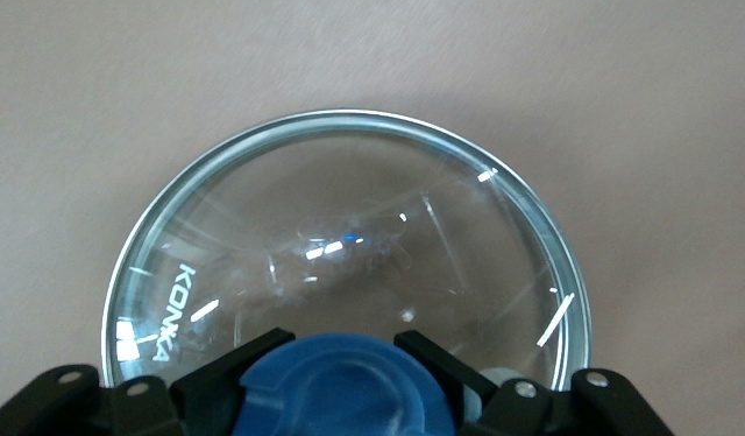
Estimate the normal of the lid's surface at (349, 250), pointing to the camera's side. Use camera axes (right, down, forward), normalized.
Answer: x=0.03, y=0.19, z=-0.98
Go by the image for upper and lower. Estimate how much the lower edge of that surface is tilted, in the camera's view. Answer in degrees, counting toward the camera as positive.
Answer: -15
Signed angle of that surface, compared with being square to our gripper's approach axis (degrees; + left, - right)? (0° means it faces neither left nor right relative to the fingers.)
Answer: -2
